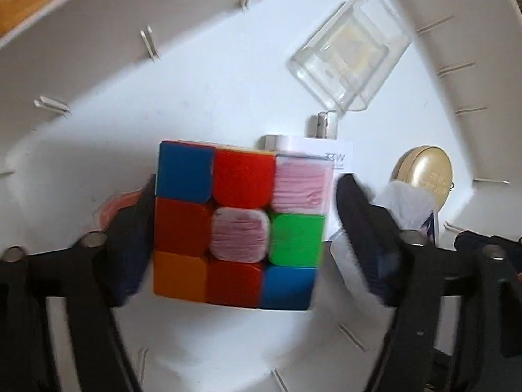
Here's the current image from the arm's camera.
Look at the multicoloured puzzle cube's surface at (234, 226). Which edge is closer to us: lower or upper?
The upper edge.
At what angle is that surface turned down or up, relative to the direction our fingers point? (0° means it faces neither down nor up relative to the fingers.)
21 degrees up.
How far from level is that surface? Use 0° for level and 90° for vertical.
14 degrees.
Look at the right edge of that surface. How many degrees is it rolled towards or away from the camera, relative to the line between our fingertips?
2 degrees towards the camera.
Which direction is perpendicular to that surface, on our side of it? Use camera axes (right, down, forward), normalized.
[0.02, 0.20, -0.98]
